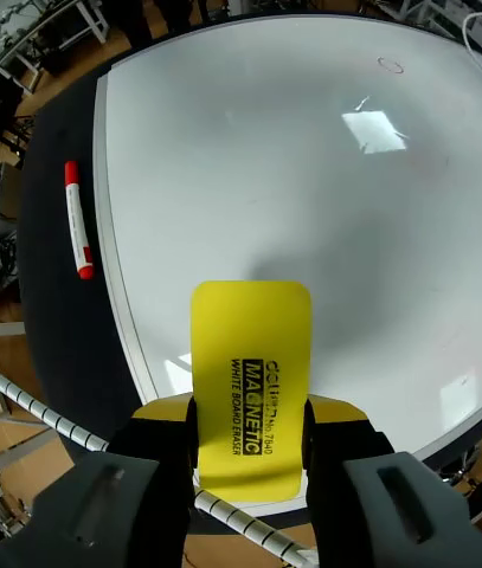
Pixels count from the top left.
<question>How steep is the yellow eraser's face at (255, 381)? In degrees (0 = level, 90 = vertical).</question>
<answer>8 degrees</answer>
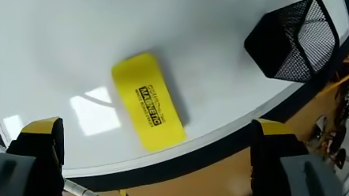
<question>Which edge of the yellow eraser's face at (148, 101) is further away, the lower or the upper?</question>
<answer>lower</answer>
